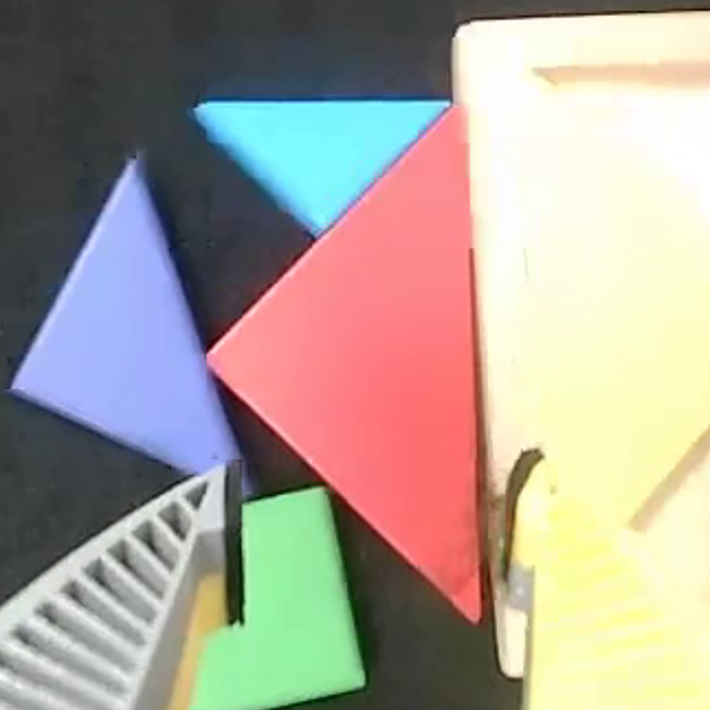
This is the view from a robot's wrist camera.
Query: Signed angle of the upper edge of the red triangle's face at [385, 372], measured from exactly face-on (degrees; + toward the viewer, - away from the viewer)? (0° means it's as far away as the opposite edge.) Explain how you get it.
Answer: Normal (right, down, forward): [0.08, -0.11, -0.99]
Result: -5
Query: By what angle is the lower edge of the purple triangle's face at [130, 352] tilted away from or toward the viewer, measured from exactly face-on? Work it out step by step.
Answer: Normal (right, down, forward): [0.08, -0.11, -0.99]
Result: toward by 6 deg
